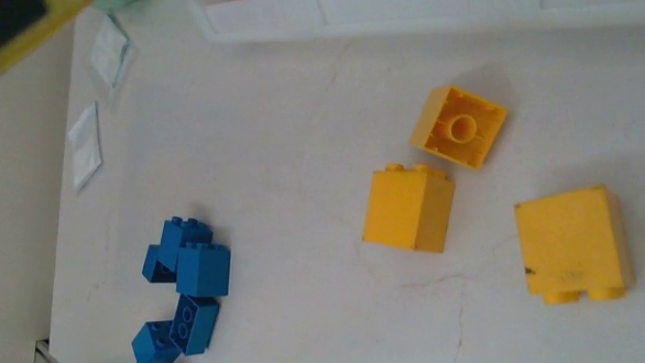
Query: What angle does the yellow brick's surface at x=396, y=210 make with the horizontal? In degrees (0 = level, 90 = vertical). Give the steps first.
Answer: Normal (right, down, forward): [-0.65, -0.17, -0.74]
Up: [-0.65, -0.16, -0.74]
Result: 1°
